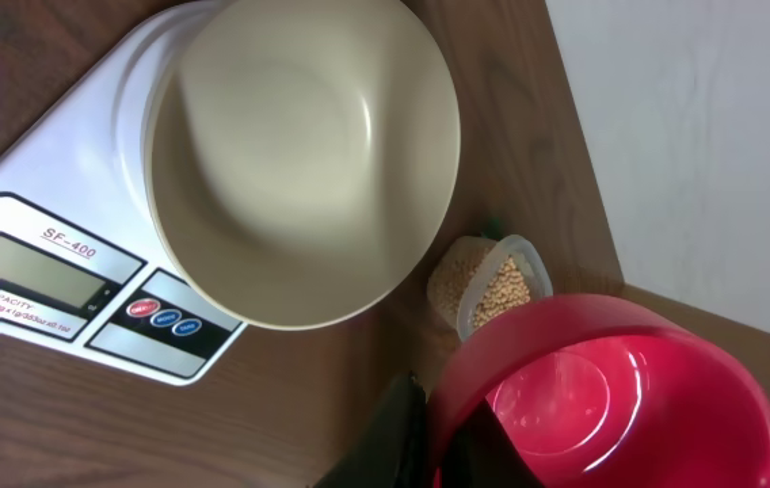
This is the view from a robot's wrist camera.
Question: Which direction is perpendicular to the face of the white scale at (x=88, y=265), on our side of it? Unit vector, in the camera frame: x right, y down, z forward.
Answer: (0.58, 0.39, -0.72)

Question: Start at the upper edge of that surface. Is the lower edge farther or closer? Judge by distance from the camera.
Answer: farther

